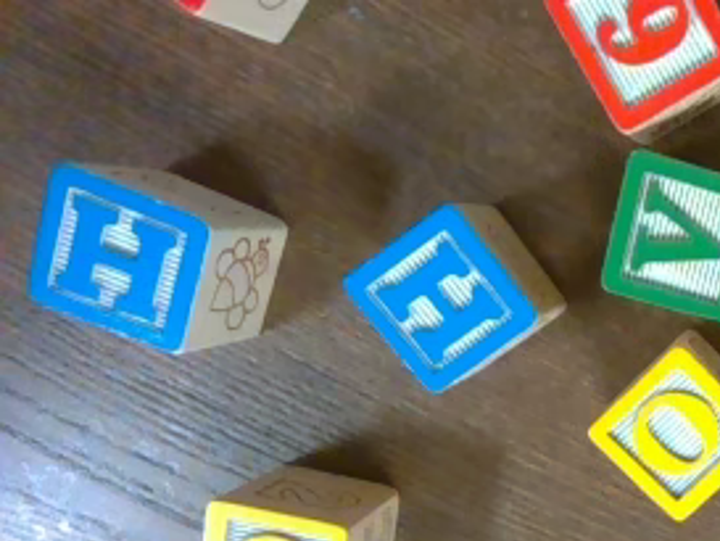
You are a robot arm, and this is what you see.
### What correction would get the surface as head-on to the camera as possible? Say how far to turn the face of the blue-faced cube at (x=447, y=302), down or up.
Turn it 8° up

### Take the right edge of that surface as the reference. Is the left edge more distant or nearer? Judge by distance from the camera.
More distant

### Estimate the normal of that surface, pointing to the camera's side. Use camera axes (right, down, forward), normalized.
[-0.42, 0.10, -0.90]

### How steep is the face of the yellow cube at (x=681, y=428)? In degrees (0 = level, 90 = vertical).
1°

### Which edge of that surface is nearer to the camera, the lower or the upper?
Upper

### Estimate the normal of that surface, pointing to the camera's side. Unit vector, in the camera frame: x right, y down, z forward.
[-0.41, 0.08, -0.91]

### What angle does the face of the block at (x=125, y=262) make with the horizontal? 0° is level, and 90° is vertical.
1°

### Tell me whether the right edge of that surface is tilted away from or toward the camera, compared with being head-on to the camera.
Toward

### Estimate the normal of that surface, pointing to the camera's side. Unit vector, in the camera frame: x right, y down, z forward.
[-0.42, 0.08, -0.91]

